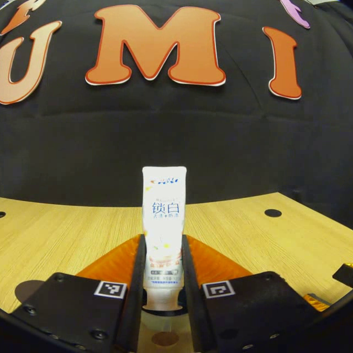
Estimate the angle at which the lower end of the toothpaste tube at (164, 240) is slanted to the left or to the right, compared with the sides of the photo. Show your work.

Ends: lower (161, 310); upper (165, 166)
Result: To the left by 2 deg

